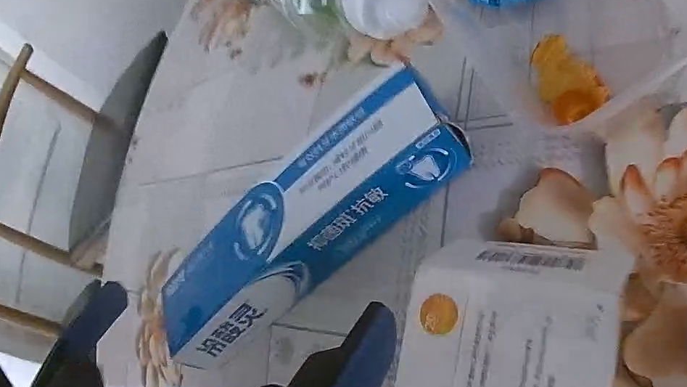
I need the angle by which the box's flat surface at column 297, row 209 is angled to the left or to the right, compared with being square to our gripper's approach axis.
To the left by 20 degrees.
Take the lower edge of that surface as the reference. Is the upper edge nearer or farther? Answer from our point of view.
Farther.
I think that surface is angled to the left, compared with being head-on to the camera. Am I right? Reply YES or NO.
YES
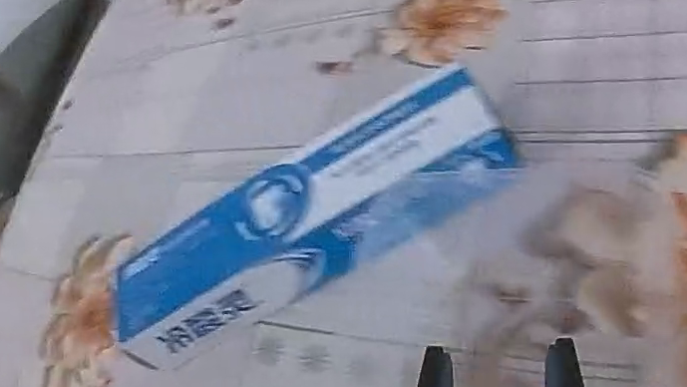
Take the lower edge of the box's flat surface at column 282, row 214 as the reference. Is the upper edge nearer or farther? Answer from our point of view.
Farther.
